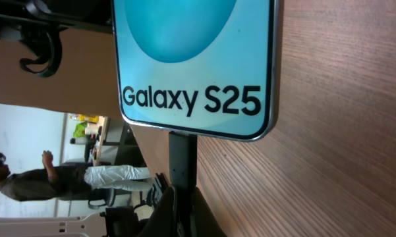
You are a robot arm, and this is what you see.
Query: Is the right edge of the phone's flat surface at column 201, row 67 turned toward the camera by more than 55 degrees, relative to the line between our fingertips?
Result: no
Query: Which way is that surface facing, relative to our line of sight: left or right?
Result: left
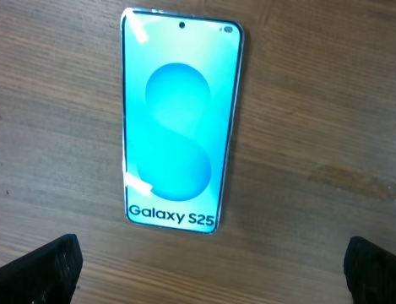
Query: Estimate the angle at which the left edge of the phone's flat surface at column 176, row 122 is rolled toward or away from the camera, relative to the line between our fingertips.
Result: away from the camera by 4 degrees
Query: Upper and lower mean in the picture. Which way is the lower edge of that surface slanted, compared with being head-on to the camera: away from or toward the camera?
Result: away from the camera
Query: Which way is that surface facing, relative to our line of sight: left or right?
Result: left
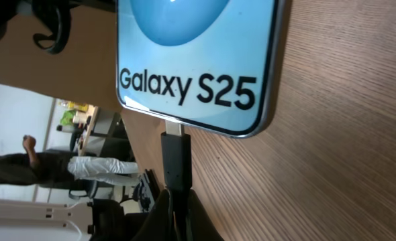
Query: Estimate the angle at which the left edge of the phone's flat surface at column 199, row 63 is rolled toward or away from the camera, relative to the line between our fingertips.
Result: away from the camera by 39 degrees
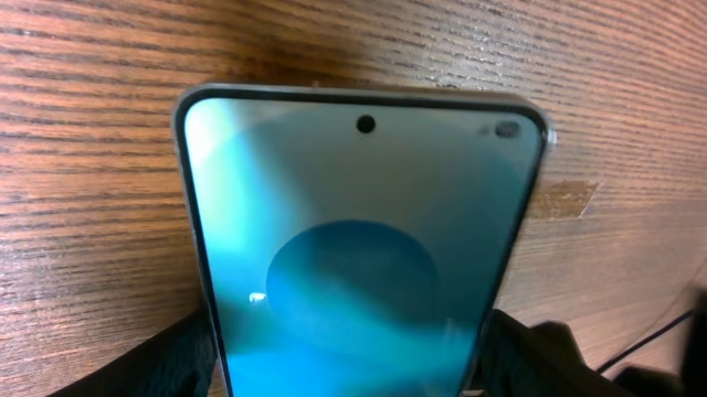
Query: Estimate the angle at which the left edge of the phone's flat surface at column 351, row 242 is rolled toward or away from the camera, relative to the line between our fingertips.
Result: toward the camera by 3 degrees
